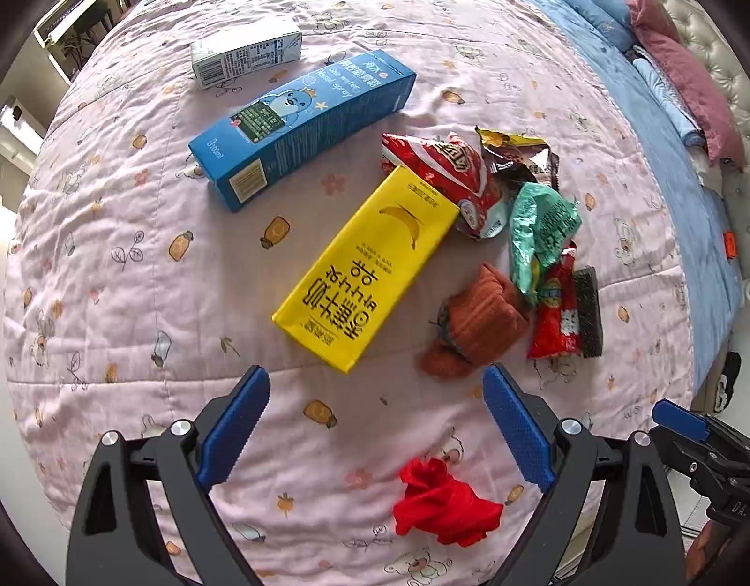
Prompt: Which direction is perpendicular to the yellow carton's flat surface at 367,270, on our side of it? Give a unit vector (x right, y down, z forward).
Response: x=0.16, y=-0.11, z=-0.98

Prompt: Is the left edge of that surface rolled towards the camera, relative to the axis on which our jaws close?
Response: yes

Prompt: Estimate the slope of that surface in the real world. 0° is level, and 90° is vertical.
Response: 2 degrees

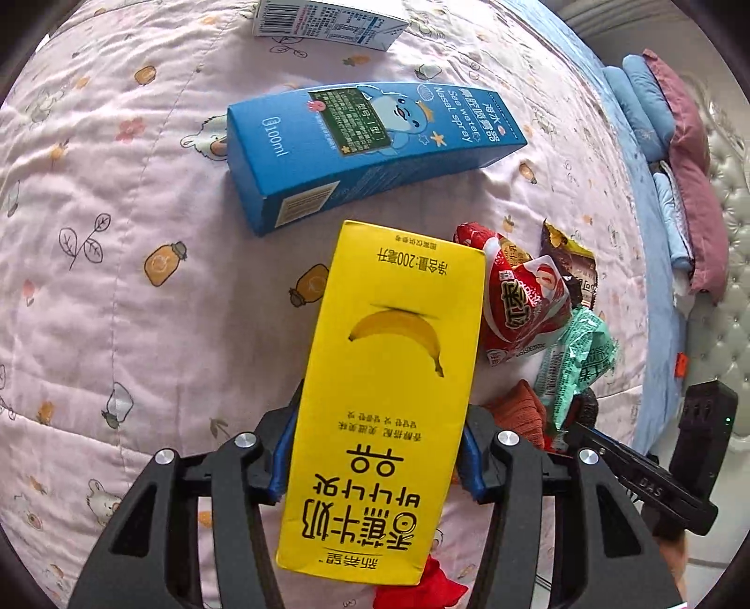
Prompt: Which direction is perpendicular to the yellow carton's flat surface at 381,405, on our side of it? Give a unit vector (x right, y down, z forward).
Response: x=0.05, y=-0.20, z=-0.98

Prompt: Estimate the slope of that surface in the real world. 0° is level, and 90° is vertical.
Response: 22 degrees

